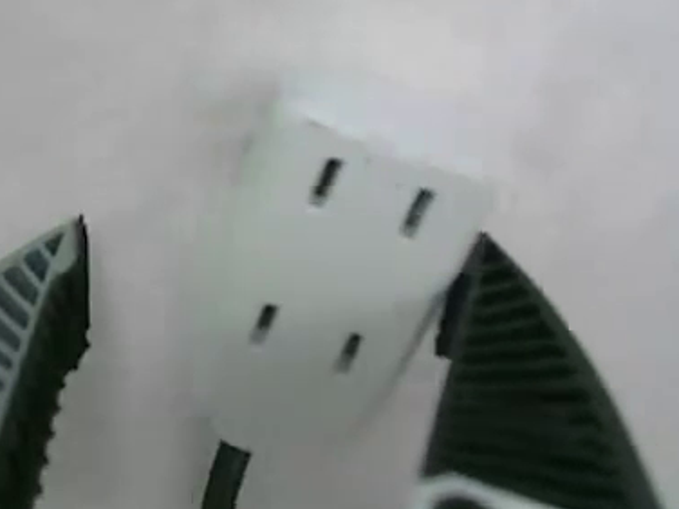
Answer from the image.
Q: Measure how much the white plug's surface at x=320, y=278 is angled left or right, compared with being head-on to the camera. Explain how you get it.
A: Normal (right, down, forward): x=0.14, y=0.51, z=-0.85
Result: Right by 8°.
